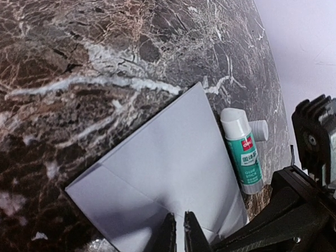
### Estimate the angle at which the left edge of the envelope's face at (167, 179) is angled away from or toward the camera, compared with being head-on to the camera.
47 degrees toward

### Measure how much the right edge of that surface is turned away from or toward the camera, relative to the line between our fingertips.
51 degrees away

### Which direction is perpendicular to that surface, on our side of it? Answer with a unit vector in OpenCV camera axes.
x=0.73, y=-0.11, z=-0.67

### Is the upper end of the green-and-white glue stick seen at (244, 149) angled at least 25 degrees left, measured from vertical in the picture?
nope

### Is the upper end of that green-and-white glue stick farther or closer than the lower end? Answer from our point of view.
closer

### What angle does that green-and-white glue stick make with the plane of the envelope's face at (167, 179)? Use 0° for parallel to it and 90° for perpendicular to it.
0 degrees

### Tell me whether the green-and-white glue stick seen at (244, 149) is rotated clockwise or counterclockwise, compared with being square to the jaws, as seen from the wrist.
counterclockwise

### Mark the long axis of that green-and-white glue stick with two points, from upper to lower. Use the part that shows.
(231, 106) and (255, 193)

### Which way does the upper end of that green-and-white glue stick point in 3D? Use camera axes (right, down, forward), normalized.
x=-0.39, y=-0.87, z=-0.30

